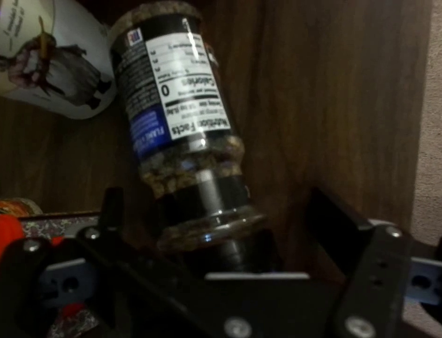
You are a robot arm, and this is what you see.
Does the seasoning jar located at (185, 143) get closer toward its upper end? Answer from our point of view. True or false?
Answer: False.
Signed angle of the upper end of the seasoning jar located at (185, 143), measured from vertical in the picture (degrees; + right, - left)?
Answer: -17
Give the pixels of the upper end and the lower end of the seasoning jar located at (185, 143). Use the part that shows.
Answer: (142, 4) and (227, 276)
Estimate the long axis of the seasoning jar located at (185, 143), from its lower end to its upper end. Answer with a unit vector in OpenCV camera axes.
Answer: (-0.30, -0.95, 0.09)
